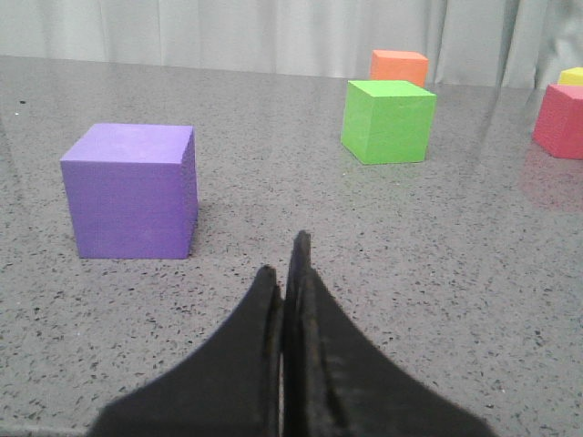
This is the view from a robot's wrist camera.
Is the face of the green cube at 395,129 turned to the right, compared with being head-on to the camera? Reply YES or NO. YES
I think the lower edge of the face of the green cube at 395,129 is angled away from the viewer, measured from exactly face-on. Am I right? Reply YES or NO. YES
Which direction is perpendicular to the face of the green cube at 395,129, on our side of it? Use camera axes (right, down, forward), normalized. (0.23, 0.48, -0.85)
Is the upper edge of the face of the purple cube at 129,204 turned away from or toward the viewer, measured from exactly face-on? toward the viewer
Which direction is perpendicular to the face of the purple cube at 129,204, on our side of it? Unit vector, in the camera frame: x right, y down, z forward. (0.07, 0.48, -0.87)
